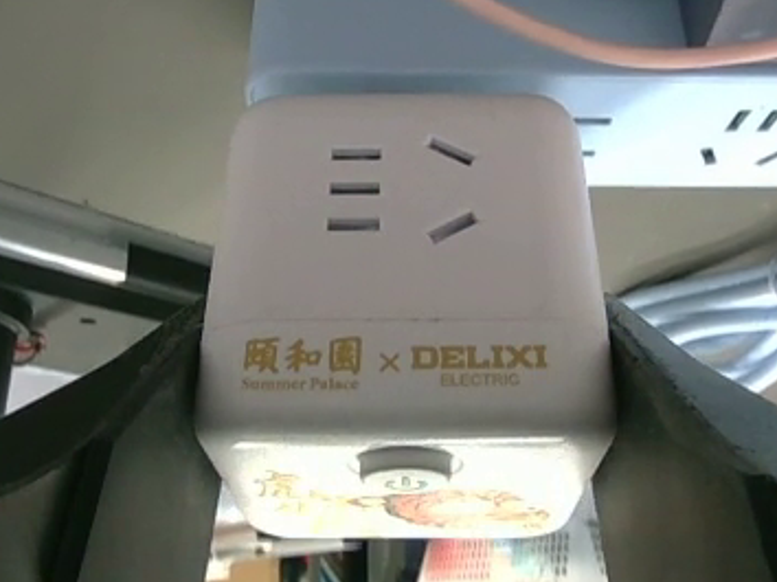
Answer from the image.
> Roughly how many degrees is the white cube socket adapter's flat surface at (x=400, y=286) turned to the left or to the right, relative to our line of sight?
0 degrees.
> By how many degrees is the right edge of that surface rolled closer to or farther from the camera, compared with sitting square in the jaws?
1 degree farther.
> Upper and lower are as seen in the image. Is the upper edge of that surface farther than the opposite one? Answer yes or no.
Yes.
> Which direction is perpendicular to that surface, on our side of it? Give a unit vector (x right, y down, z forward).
(-0.02, -0.40, -0.92)
